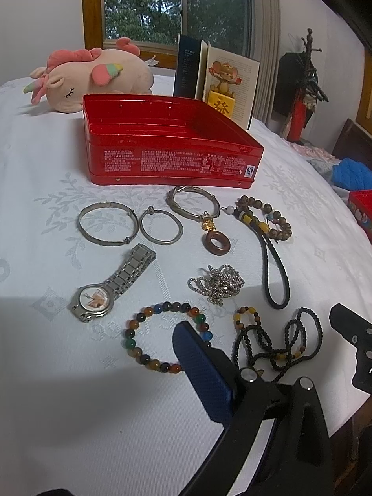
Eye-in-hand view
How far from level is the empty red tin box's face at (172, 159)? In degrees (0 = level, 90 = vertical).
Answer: 88°
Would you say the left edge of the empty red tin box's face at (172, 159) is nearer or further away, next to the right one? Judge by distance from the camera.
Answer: nearer
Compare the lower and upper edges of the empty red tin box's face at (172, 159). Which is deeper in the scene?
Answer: lower
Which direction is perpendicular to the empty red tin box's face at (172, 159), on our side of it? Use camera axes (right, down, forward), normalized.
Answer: x=0.29, y=0.74, z=-0.61
